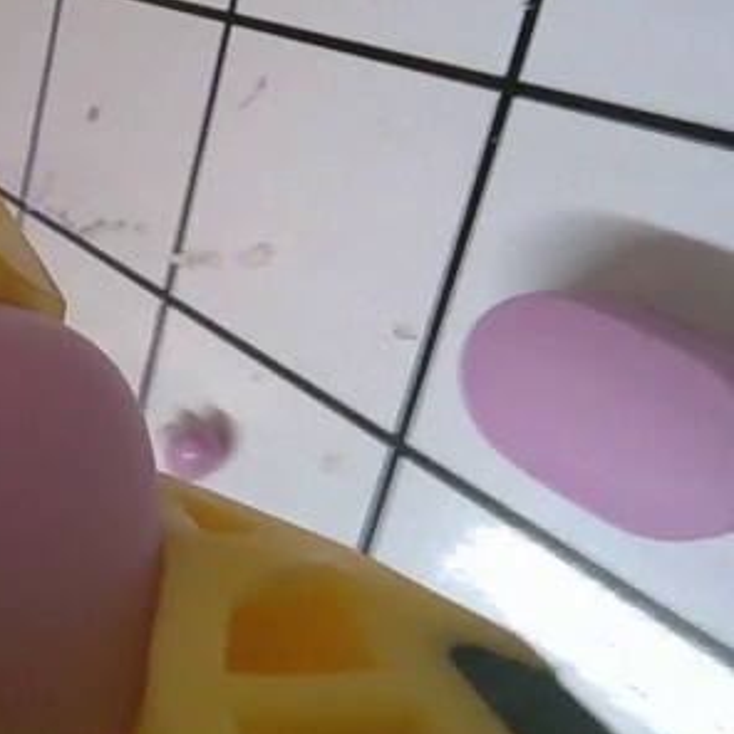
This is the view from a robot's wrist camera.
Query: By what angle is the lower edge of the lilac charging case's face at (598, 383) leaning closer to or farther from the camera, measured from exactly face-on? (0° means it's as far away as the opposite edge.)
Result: Farther by 9°
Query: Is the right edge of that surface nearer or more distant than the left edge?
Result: Nearer
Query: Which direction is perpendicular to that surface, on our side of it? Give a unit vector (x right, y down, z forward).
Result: (-0.52, 0.14, -0.84)
